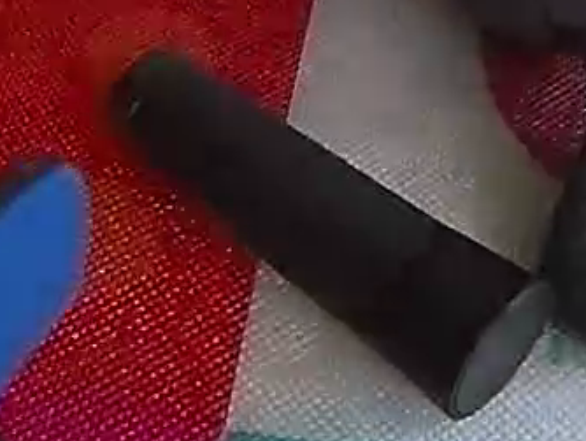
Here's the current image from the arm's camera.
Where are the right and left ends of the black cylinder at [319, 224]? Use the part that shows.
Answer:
[517, 372] and [125, 69]
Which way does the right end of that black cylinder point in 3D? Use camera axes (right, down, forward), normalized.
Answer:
(0.66, 0.52, -0.54)
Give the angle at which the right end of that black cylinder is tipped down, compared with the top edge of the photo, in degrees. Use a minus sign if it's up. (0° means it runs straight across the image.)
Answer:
38
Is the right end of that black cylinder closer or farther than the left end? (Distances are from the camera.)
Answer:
closer
